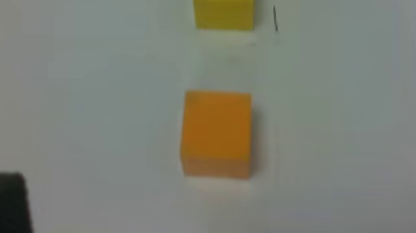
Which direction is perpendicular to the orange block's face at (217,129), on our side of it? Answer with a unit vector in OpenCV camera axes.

(-0.01, -0.30, -0.95)

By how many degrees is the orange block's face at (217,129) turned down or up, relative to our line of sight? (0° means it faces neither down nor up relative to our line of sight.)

up by 16°

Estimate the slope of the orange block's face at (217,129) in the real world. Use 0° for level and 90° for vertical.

5°

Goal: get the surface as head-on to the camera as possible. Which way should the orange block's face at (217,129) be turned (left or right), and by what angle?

0°

